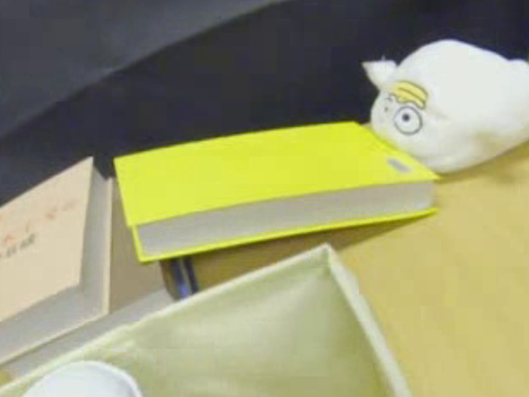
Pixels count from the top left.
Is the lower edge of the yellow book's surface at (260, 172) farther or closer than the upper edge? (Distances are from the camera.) Closer
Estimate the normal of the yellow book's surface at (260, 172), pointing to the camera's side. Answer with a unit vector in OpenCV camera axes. (-0.05, -0.87, -0.49)
